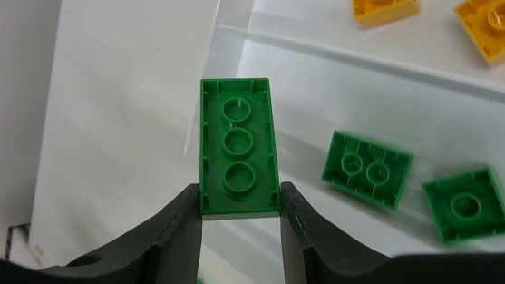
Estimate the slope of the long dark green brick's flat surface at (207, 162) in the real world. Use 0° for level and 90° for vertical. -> 52 degrees
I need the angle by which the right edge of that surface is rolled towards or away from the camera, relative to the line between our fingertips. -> 4 degrees away
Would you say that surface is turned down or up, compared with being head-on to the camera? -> Up
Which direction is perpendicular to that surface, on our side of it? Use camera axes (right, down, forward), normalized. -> [0.05, -0.51, -0.86]
